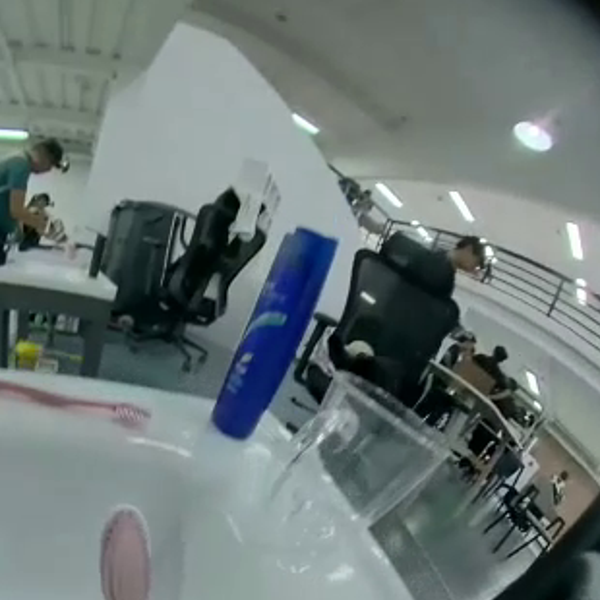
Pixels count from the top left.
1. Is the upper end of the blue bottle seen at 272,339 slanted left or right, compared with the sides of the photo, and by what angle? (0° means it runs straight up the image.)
24 degrees right
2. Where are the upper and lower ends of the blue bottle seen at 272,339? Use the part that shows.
317,232 and 227,434
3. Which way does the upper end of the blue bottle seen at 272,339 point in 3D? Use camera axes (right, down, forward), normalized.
[0.40, -0.91, 0.09]
